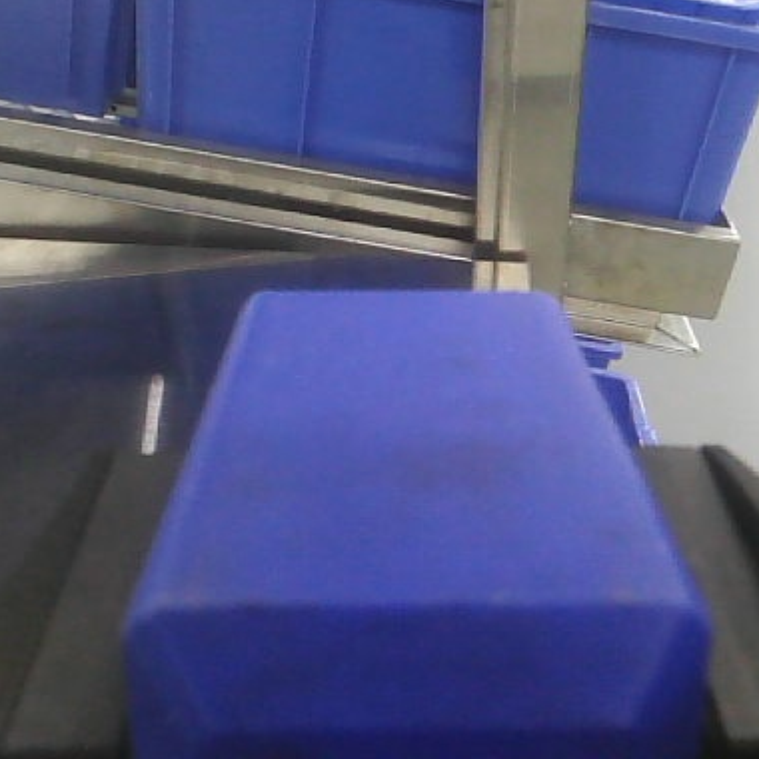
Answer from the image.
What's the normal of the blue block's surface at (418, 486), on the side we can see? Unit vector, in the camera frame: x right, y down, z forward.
[-0.03, -0.87, -0.50]
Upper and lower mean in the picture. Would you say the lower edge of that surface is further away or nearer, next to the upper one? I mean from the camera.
Nearer
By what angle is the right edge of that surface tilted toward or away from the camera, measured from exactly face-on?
Toward by 1 degree
